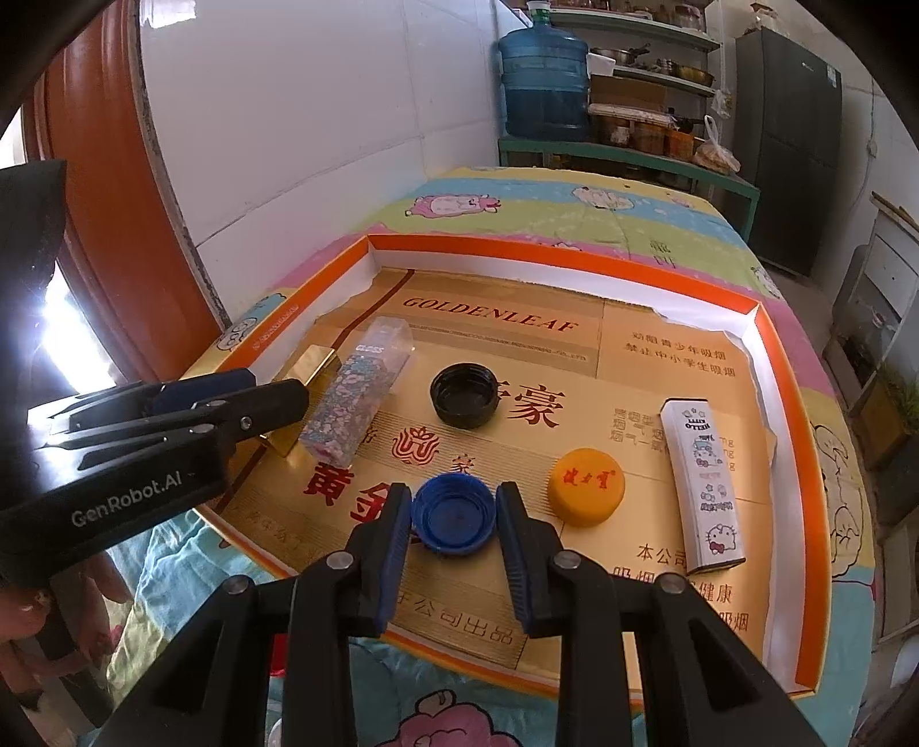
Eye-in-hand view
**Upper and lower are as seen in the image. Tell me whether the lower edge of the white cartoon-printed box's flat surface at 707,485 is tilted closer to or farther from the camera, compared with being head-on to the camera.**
closer to the camera

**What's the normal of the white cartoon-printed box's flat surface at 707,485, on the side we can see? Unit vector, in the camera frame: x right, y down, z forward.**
x=-0.12, y=-0.67, z=-0.73

